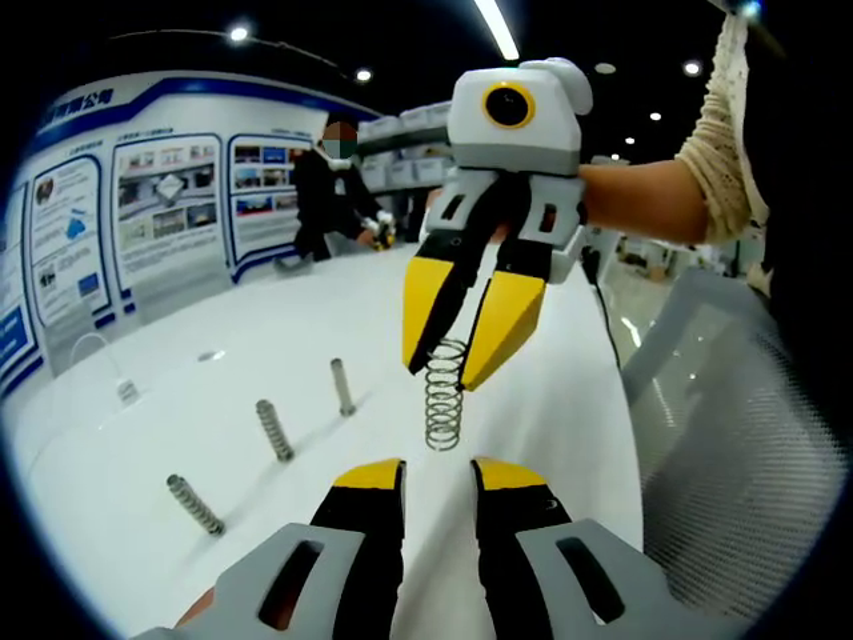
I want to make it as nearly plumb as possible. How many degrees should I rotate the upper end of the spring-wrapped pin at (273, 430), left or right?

Turn it 1° left.

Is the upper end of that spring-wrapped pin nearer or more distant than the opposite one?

Nearer.

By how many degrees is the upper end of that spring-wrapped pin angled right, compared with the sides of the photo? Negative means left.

-24

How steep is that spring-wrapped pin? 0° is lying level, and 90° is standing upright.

89°.

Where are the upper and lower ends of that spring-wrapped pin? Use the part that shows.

(261, 399) and (287, 460)

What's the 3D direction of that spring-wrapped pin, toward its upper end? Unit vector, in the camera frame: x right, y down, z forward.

x=-0.05, y=-0.94, z=-0.33

